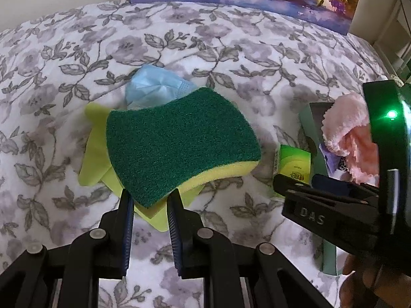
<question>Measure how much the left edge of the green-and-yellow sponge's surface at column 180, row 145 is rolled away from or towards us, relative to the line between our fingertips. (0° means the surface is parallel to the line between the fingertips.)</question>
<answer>4 degrees away from us</answer>
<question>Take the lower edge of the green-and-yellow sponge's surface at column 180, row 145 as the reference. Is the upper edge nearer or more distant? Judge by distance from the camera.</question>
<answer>more distant</answer>
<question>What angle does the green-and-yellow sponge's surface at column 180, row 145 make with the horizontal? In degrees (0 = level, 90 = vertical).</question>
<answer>10 degrees</answer>
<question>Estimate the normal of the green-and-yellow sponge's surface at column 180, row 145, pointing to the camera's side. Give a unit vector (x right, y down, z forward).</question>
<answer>[0.18, -0.49, -0.86]</answer>
